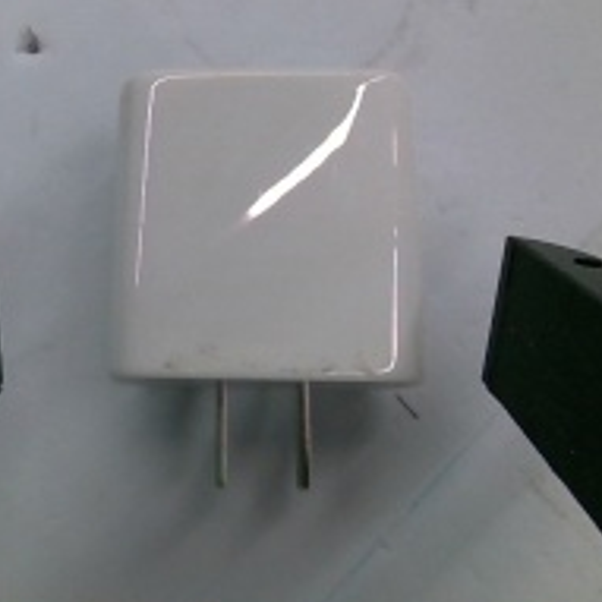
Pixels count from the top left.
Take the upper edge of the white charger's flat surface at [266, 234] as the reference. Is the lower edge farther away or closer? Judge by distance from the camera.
closer

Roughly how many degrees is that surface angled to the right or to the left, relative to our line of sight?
right by 3°

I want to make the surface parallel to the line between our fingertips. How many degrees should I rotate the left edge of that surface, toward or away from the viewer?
turn it toward the viewer by 4°

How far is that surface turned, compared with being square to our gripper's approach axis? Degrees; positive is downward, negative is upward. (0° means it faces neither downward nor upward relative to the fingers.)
-32

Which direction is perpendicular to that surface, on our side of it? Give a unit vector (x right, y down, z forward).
(0.10, -0.20, -0.97)

